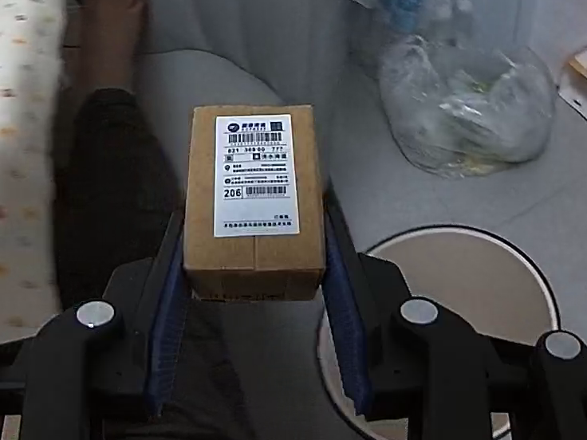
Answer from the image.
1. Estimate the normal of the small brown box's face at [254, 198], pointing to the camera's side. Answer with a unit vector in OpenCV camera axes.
x=0.03, y=-0.40, z=-0.92
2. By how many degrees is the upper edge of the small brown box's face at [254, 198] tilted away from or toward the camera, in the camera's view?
26° away.
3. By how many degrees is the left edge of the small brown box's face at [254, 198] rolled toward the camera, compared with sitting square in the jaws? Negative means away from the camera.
-3
